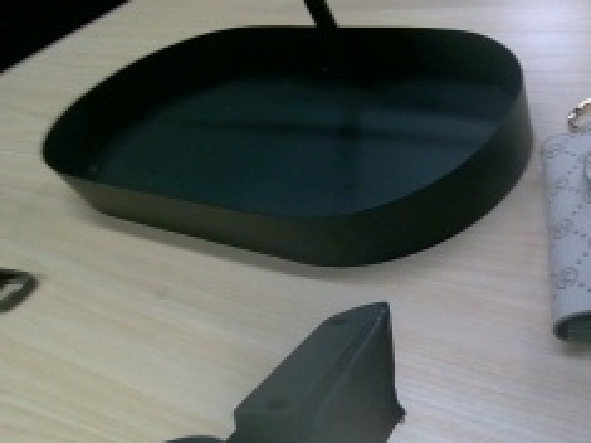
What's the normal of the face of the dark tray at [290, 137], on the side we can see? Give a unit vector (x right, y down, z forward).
(-0.46, -0.70, -0.55)
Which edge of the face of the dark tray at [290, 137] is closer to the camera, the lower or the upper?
The lower edge
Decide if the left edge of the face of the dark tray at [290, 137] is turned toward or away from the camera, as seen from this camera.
Away from the camera
